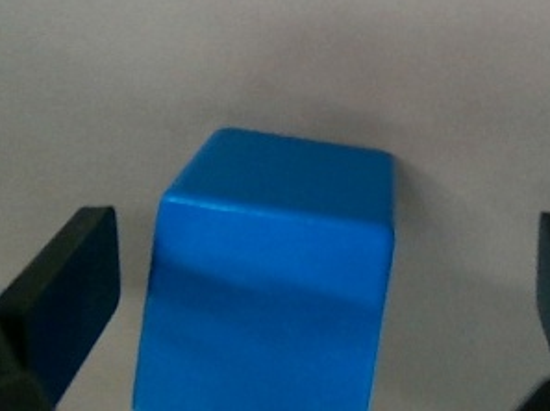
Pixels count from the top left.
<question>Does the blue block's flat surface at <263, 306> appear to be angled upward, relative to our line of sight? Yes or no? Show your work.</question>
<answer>Normal (right, down, forward): [-0.13, 0.36, -0.92]
Result: no</answer>
